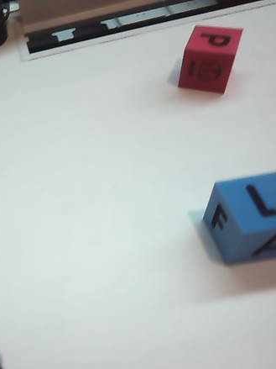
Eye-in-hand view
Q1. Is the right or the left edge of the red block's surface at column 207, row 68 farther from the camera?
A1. The left edge

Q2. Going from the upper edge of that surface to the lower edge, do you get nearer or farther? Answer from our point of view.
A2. Farther

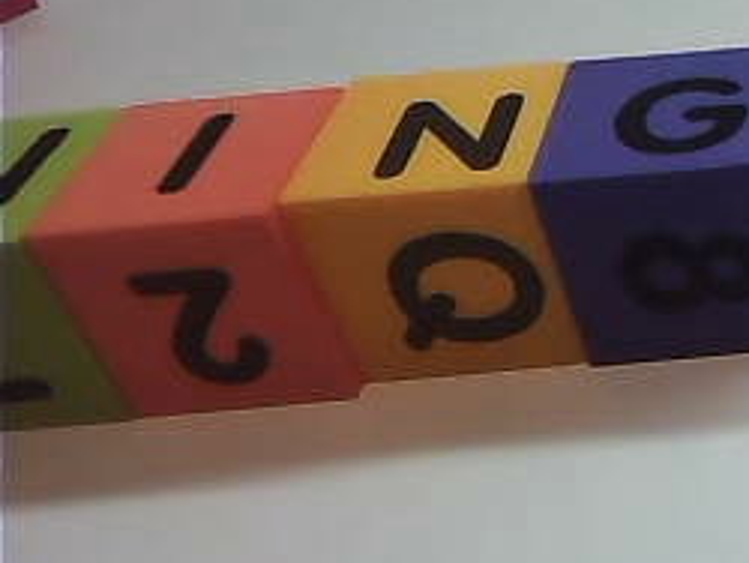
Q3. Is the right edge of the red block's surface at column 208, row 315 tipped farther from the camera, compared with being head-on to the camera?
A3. No

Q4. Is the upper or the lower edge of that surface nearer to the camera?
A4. The upper edge

